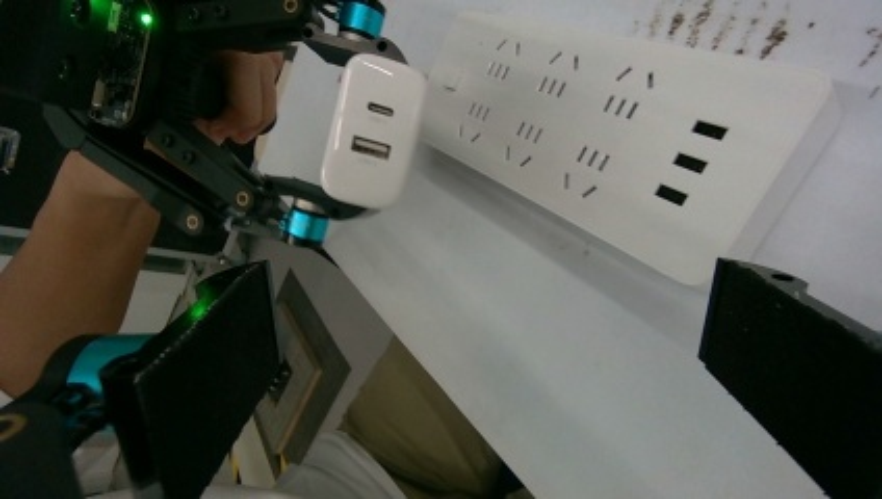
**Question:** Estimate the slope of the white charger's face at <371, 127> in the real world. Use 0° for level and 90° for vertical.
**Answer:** 57°

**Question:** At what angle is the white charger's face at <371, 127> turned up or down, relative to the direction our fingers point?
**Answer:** Up by 7°

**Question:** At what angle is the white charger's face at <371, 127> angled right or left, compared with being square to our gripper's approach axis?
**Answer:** Right by 7°

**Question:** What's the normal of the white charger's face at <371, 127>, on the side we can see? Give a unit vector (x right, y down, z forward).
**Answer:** [0.13, 0.19, -0.97]

